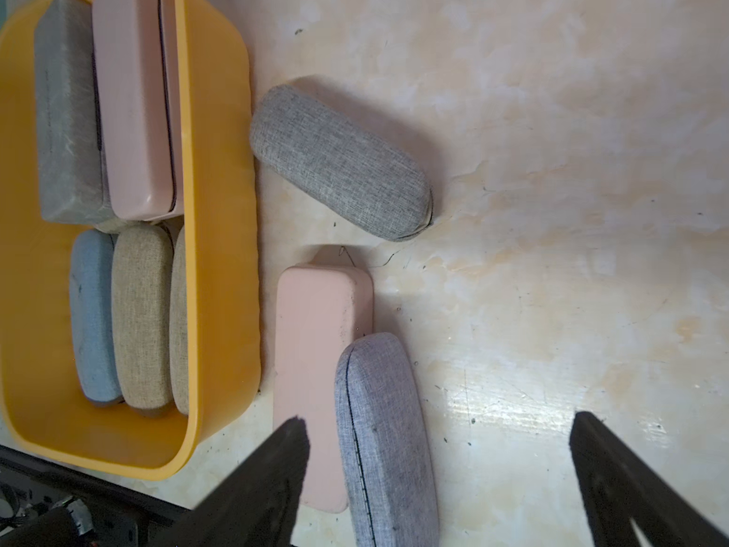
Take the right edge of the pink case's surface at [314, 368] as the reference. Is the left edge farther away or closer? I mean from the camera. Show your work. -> Normal (right, down, forward): [-0.50, 0.04, -0.86]
Result: farther away
